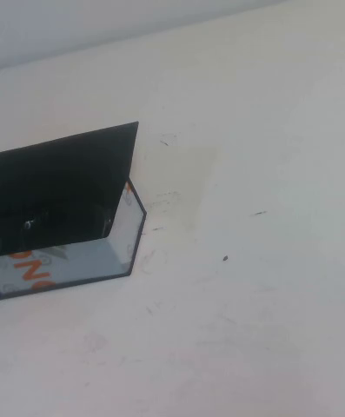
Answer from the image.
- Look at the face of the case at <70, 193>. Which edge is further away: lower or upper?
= The upper edge.
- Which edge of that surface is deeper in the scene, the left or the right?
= The left edge.
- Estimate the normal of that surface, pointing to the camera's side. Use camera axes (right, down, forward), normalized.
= [-0.32, -0.69, -0.65]
